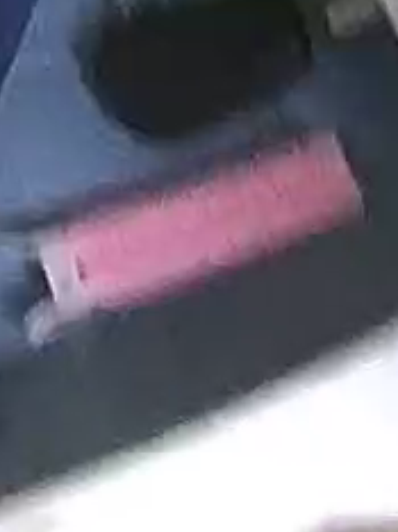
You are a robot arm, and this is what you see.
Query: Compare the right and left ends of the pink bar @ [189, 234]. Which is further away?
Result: the left end
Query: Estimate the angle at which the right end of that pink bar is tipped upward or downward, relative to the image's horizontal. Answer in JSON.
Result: {"direction": "up", "degrees": 20}
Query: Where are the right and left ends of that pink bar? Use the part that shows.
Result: [353, 171] and [24, 291]
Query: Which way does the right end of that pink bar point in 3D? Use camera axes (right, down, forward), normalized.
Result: (0.91, -0.37, -0.16)
